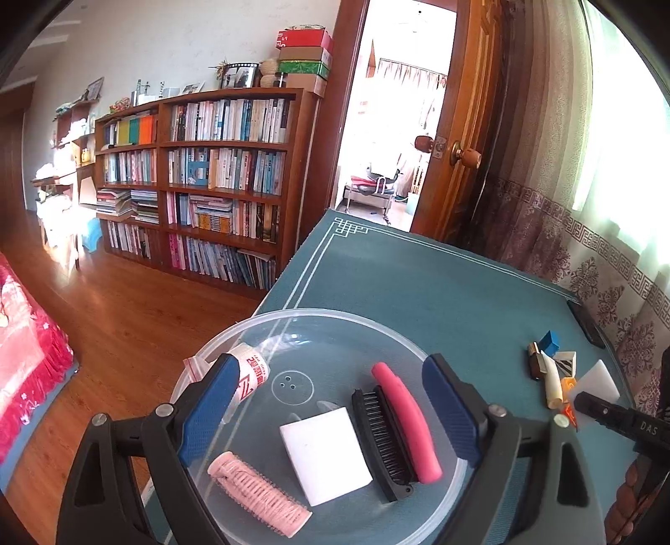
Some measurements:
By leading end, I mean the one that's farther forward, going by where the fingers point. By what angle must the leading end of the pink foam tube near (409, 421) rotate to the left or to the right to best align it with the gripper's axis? Turn it 11 degrees right
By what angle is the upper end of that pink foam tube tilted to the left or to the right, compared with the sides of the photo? 24 degrees left
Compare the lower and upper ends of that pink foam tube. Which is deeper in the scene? Upper
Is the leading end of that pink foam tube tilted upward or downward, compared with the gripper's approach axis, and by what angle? 17 degrees up
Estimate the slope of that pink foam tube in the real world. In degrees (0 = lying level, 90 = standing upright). 6 degrees
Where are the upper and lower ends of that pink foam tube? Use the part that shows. (382, 360) and (436, 481)
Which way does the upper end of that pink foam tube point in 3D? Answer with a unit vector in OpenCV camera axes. (-0.21, -0.48, 0.85)
